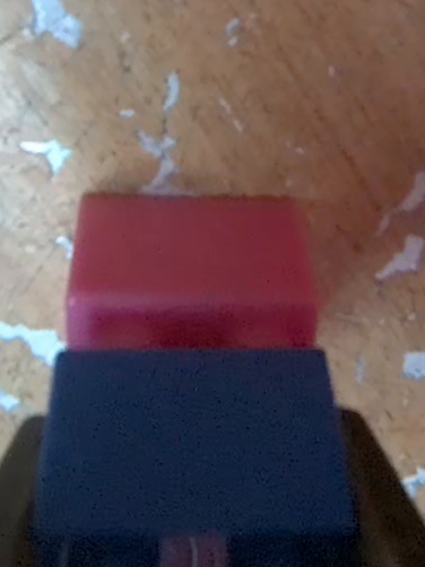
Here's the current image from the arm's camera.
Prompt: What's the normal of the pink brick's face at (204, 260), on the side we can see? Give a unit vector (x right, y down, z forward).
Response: x=0.07, y=-0.67, z=-0.74

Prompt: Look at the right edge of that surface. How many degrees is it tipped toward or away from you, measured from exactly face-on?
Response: away from me by 5 deg

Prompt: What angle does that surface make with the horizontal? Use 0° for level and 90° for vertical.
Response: 84 deg

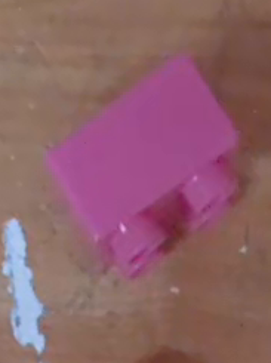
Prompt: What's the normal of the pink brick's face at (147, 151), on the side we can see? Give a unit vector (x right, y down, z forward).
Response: x=-0.01, y=-0.27, z=-0.96

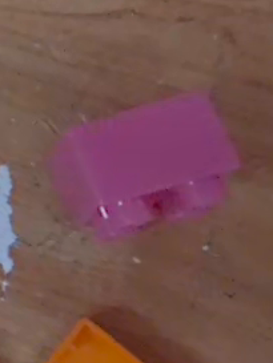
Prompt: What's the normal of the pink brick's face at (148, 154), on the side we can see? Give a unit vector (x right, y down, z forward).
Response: x=0.21, y=-0.21, z=-0.95

